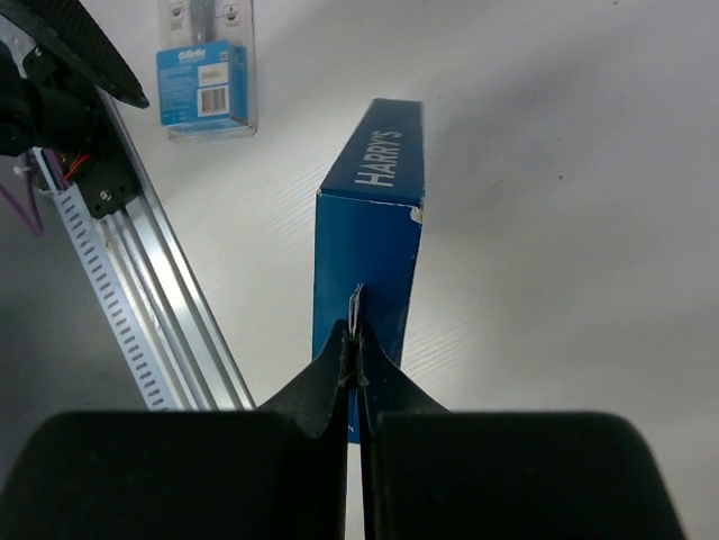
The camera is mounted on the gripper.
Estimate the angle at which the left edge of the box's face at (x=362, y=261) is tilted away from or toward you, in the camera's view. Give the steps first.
Normal (right, down, forward): [-0.10, 0.48, -0.87]
Result: 6° away
